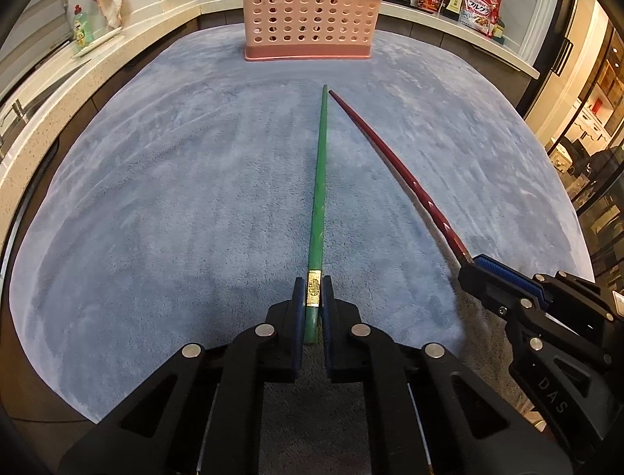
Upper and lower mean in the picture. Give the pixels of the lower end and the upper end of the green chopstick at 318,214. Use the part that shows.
309,344 and 325,85
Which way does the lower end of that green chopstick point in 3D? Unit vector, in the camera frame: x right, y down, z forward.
[-0.06, 0.89, -0.45]
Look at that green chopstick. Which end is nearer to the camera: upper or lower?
lower
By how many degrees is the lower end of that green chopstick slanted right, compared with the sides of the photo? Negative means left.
-3
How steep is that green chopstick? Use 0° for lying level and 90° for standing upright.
1°
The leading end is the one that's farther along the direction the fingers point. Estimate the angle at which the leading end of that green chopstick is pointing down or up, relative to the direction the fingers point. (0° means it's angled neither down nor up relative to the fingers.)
up by 44°
